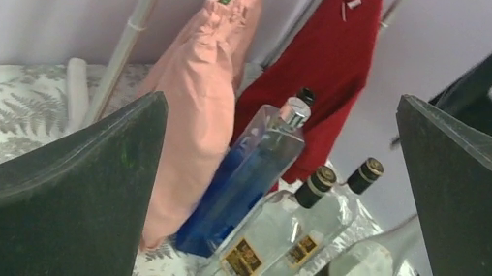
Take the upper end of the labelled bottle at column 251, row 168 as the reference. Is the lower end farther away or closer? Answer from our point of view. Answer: Farther away.
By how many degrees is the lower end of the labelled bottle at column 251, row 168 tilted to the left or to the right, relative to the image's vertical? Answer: To the left by 37°.
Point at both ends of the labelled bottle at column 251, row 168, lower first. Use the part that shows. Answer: column 185, row 255 and column 309, row 90
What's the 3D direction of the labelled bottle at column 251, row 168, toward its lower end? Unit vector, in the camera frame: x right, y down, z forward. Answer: [-0.50, 0.68, 0.53]
